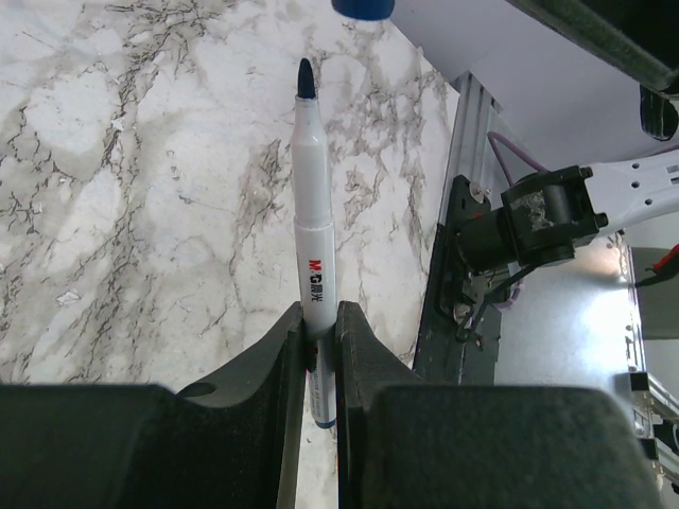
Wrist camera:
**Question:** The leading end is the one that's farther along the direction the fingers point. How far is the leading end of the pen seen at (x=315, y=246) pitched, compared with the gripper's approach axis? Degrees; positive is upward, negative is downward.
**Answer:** 74

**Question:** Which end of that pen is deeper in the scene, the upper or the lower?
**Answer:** lower

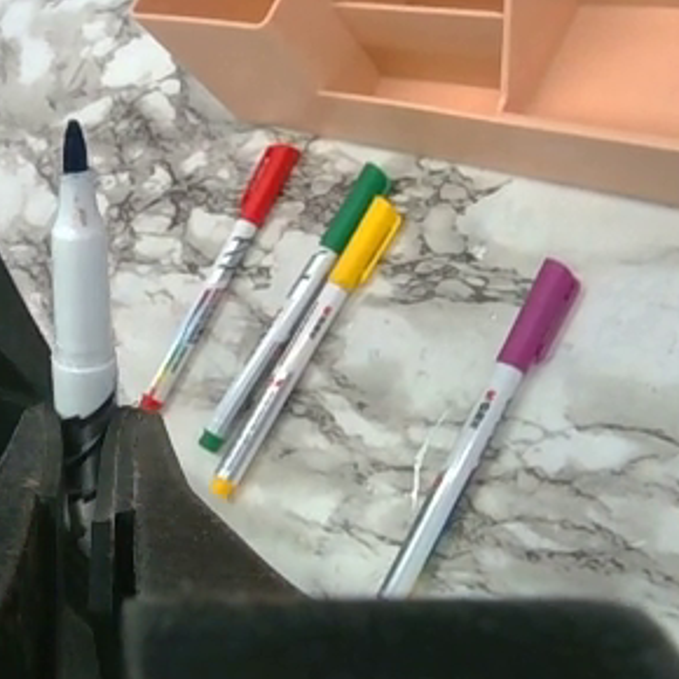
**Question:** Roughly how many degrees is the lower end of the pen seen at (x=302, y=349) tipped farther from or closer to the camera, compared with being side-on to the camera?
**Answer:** 5 degrees closer

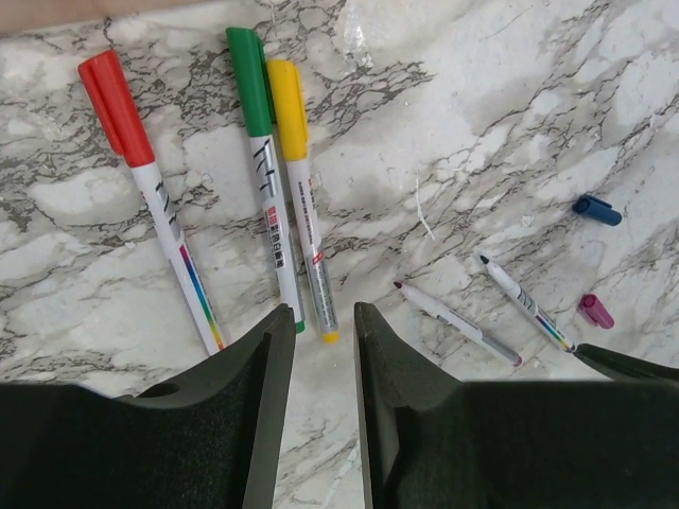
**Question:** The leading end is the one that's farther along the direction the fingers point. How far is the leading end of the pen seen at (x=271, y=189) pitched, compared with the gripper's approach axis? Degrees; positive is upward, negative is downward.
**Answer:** 62

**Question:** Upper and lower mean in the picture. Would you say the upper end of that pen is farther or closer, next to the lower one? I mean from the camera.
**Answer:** closer

